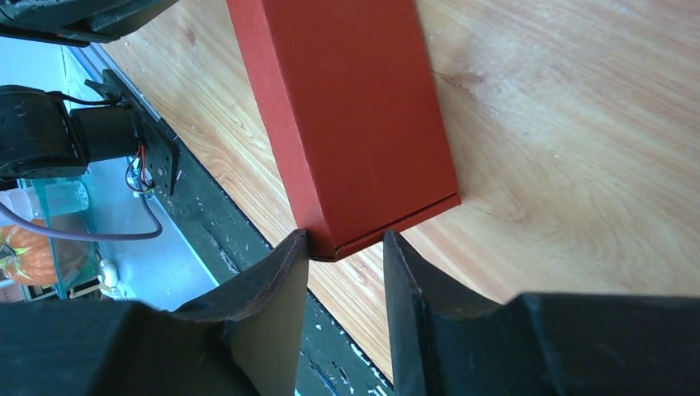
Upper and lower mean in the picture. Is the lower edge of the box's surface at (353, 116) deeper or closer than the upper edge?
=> closer
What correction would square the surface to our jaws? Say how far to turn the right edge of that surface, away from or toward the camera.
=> turn it toward the camera by 30 degrees
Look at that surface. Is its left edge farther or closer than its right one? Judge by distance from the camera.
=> closer
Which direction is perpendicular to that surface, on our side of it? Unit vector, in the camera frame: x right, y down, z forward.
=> (0.50, -0.08, -0.86)
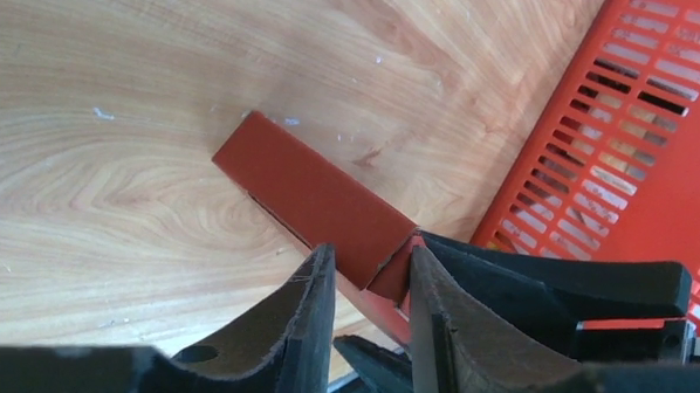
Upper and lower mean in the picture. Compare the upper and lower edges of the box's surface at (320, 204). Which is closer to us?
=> lower
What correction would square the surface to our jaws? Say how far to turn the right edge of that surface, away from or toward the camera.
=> turn it away from the camera by 17 degrees
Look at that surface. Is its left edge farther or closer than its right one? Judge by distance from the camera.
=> farther
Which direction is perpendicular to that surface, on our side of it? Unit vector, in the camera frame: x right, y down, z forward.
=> (-0.32, -0.38, -0.87)
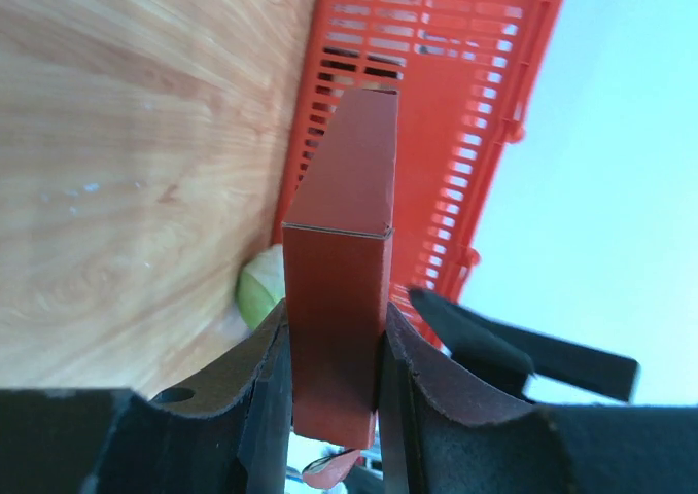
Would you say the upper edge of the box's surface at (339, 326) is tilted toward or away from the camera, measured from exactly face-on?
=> toward
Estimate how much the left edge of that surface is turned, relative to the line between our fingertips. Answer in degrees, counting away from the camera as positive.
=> 7
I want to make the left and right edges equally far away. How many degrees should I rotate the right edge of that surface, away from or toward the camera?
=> turn it away from the camera by 8 degrees
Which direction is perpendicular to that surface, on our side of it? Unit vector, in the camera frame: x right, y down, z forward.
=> (-0.09, 0.48, -0.87)
